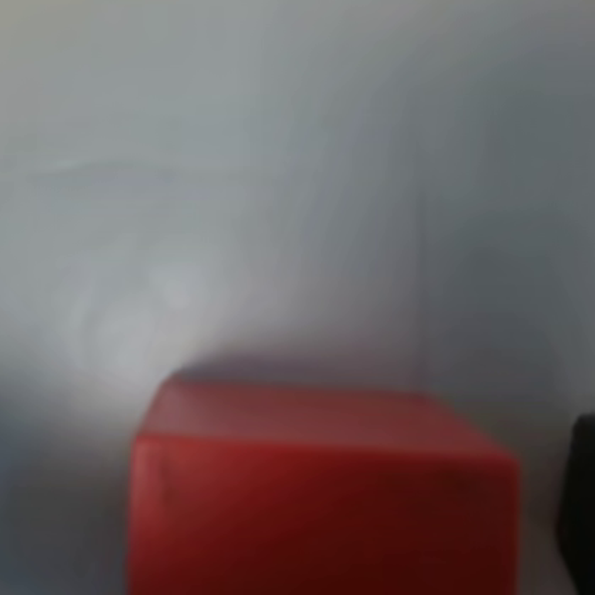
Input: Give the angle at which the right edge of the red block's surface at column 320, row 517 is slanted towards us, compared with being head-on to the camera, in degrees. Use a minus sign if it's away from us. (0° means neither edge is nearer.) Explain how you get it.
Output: Normal (right, down, forward): x=0.04, y=0.03, z=-1.00
Result: -3
